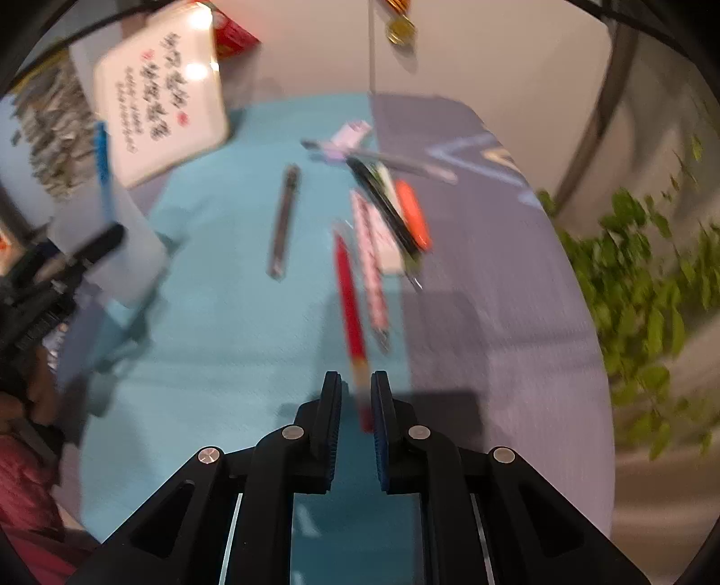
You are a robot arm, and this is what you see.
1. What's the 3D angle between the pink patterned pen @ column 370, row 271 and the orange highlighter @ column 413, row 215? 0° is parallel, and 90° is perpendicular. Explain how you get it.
Ends: upper column 355, row 190; lower column 384, row 352
Axis, lower to upper (right, down, forward): [-0.14, -0.89, 0.44]
Other ends: upper column 400, row 179; lower column 426, row 251
Other axis, lower to upper: [-0.13, -0.86, 0.49]
Result: 3°
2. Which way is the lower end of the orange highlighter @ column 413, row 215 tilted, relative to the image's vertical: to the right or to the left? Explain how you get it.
Ends: lower column 426, row 251; upper column 400, row 179
Result: right
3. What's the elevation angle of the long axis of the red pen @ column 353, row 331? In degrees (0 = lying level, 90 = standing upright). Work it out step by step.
Ends: upper column 338, row 229; lower column 369, row 432
Axis, lower to upper (right, down, forward): [-0.15, -0.86, 0.49]
Up: [-0.03, -0.52, -0.86]
Result: 1°
